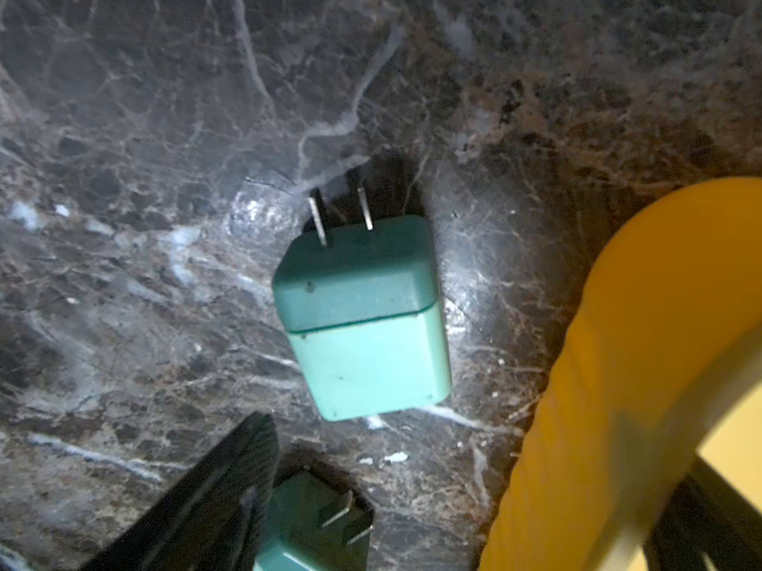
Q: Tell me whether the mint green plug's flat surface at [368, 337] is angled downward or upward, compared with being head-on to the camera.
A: downward
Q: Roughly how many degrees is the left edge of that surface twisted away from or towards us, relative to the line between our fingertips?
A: 2 deg towards us
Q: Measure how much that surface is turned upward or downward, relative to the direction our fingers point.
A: 2 deg upward
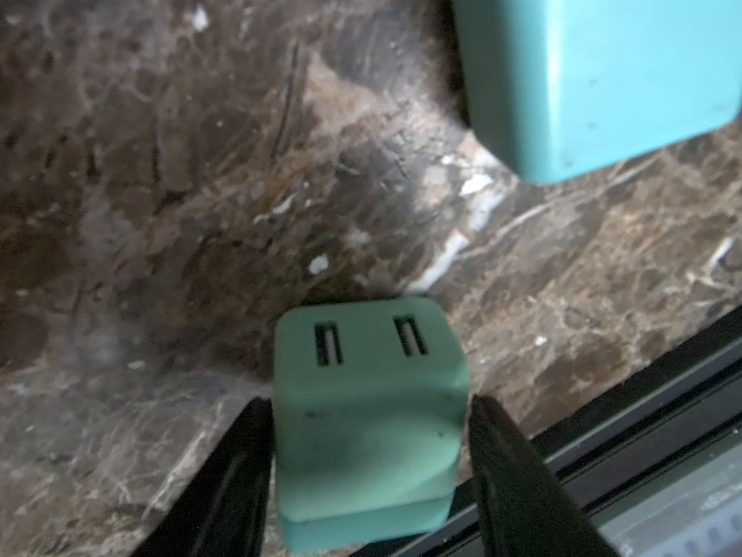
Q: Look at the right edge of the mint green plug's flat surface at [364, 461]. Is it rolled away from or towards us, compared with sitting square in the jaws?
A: away from us
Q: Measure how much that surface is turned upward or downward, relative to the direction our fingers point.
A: 8 deg upward
